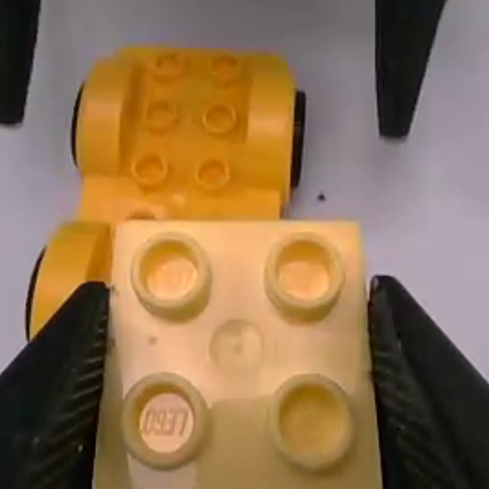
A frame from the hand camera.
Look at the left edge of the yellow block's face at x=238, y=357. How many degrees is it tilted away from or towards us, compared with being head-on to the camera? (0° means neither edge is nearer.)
0°.
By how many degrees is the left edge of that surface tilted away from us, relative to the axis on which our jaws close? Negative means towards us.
0
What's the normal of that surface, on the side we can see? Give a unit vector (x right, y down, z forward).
[0.01, -0.21, -0.98]
